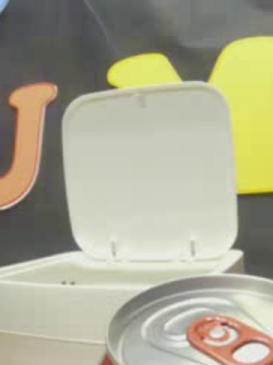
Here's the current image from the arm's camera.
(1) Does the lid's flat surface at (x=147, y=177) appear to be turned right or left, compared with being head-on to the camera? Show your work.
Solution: Normal (right, down, forward): (-0.41, 0.05, -0.91)
Result: left
